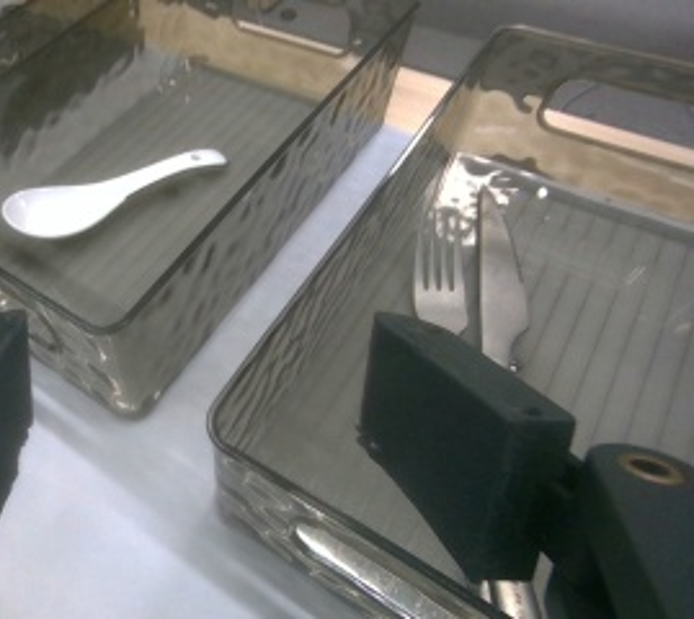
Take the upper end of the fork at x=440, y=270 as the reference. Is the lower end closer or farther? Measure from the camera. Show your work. Ends: lower x=442, y=334; upper x=437, y=207
Axis, upper to lower (right, down, forward): (-0.06, 0.80, -0.60)
Result: closer
